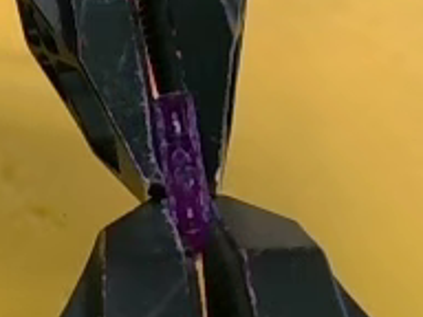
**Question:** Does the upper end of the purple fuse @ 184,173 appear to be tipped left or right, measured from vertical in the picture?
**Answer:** Left

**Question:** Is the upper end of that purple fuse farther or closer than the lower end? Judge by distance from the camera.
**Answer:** Farther

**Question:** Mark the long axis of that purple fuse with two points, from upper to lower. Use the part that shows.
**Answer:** 169,93 and 198,254

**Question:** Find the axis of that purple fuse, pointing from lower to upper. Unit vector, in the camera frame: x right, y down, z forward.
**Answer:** (-0.15, -0.69, 0.71)

